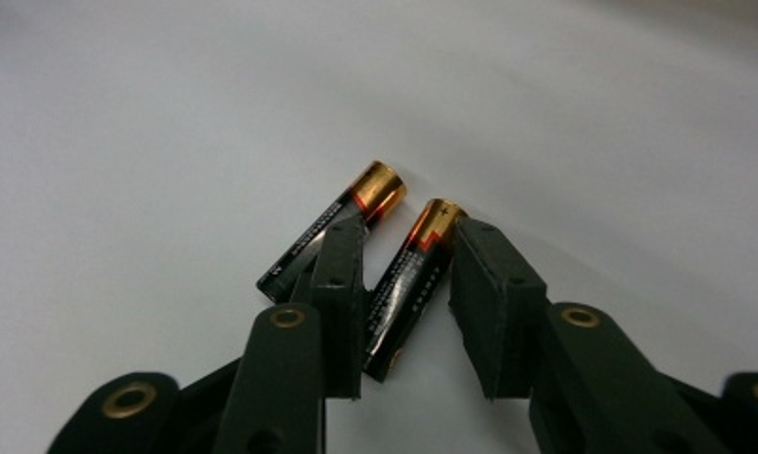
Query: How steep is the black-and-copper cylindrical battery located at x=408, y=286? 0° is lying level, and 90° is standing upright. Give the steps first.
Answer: Ends: lower x=366, y=374; upper x=447, y=201
Axis, upper to lower (right, down, forward): (-0.44, 0.84, -0.32)
Up: (-0.12, -0.44, -0.89)
Result: 2°
